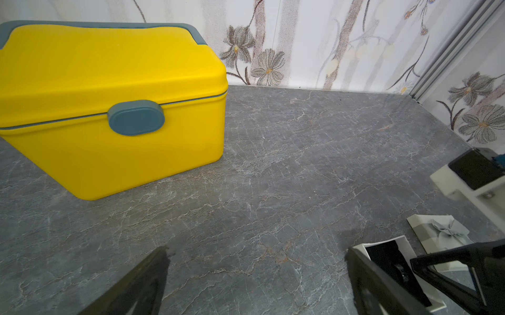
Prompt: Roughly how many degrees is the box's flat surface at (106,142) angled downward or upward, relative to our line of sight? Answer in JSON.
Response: {"direction": "down", "degrees": 43}

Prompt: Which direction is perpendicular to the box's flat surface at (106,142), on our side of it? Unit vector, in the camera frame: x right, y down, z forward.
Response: (0.46, 0.73, -0.51)

